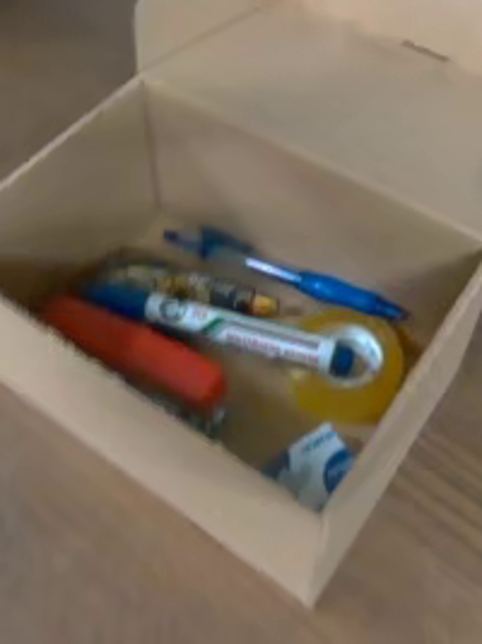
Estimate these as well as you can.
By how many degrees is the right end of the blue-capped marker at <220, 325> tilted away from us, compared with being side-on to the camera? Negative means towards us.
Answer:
-15
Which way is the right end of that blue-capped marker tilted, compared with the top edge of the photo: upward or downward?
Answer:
Down
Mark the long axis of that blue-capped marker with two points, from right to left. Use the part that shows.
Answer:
<356, 363> and <84, 287>
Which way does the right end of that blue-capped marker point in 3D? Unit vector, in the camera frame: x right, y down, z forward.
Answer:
(0.94, 0.26, -0.23)
